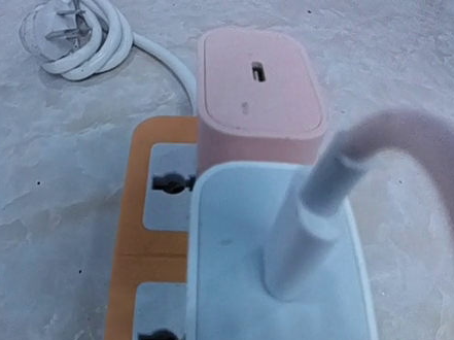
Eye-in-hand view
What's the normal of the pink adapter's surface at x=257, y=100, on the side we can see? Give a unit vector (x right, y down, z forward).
[0.05, -0.62, -0.78]
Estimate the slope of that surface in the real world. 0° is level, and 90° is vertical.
2°
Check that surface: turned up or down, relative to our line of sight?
Up
